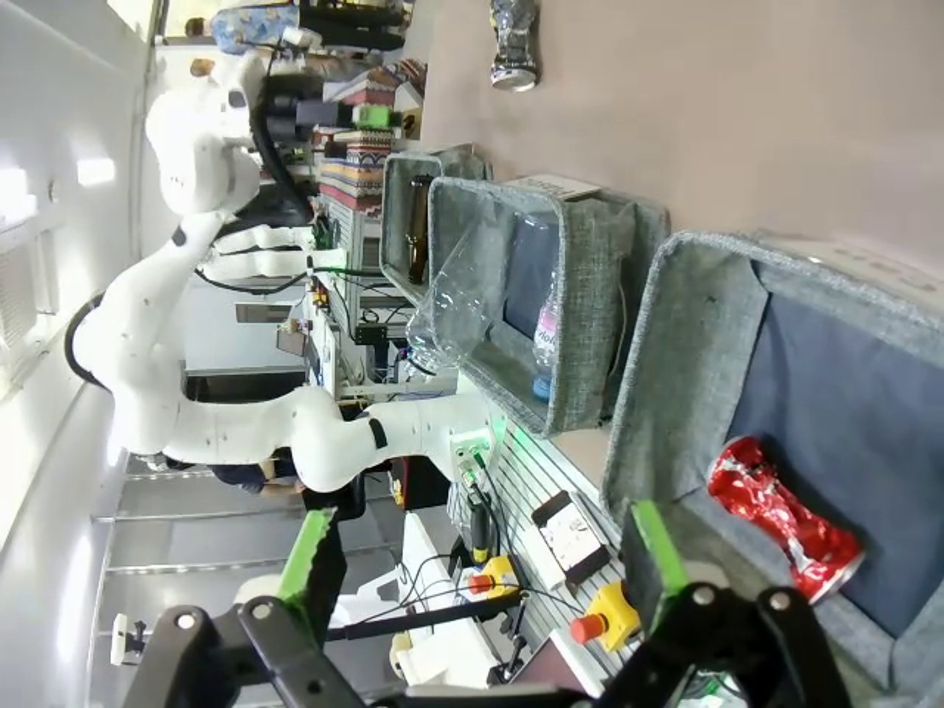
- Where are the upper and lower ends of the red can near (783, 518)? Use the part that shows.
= (718, 454) and (845, 583)
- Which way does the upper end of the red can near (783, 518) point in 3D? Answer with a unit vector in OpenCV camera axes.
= [-0.36, -0.49, 0.79]
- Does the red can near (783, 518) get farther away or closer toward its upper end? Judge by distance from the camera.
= Farther away
